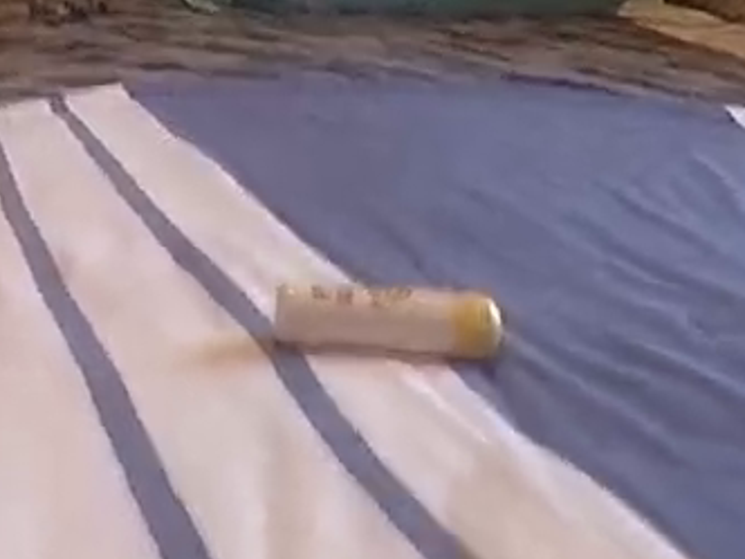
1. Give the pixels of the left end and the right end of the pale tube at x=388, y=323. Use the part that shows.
x=272, y=315 and x=504, y=334
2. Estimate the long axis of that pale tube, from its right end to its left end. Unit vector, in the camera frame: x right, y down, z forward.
(-1.00, -0.09, 0.00)
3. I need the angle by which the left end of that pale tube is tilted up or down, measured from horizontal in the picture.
up by 5°
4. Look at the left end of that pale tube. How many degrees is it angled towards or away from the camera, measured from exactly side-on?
towards the camera by 1°
